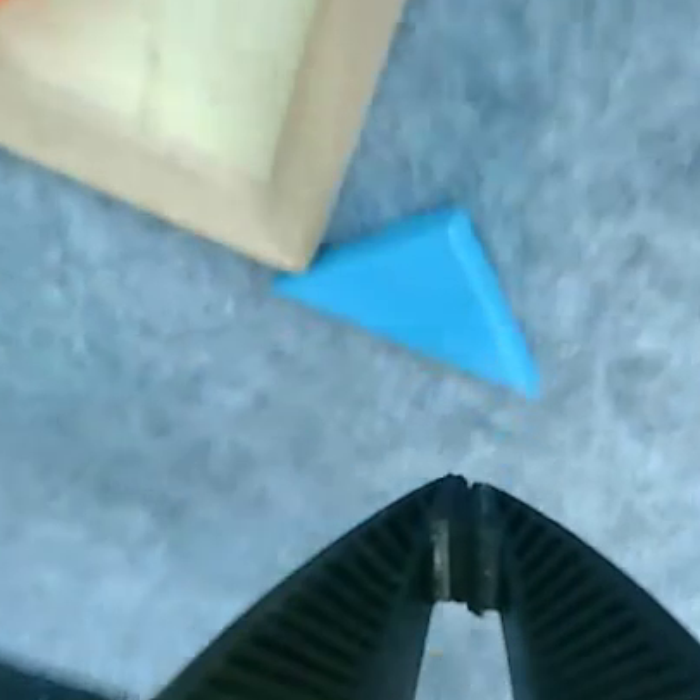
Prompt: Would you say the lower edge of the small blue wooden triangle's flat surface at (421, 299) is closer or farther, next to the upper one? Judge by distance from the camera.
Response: Farther

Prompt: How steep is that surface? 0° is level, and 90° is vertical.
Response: 6 degrees

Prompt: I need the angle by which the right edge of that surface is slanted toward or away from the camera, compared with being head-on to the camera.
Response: Toward the camera by 17 degrees

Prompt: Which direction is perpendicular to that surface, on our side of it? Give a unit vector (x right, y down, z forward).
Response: x=-0.29, y=0.66, z=-0.69

